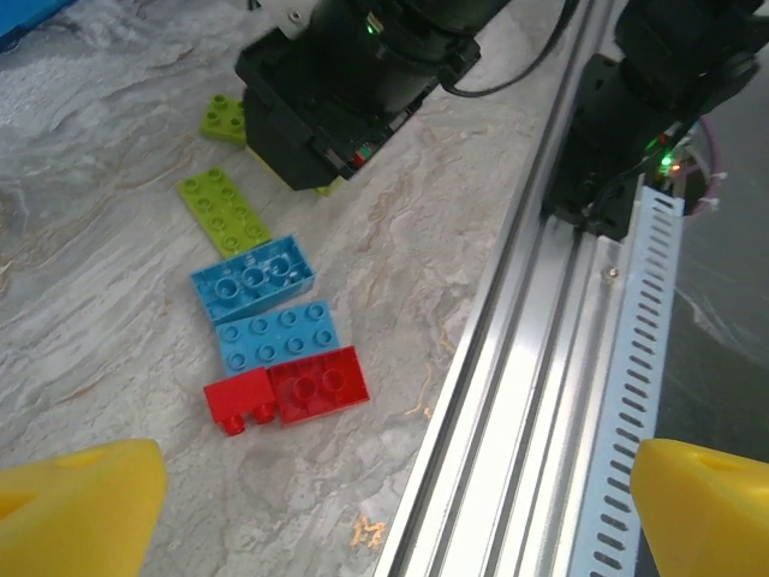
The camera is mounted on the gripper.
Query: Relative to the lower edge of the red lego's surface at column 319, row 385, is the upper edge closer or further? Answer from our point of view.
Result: Further.
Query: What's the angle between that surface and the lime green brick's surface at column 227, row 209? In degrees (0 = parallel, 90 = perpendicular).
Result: 2 degrees.
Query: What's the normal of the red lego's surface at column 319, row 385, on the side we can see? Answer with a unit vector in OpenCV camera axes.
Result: x=0.21, y=-0.36, z=-0.91
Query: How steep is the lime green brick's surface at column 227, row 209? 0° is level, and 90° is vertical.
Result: 2 degrees.
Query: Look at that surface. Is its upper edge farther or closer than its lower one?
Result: Farther.
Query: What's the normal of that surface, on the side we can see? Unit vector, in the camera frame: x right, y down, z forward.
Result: x=0.17, y=-0.37, z=-0.91
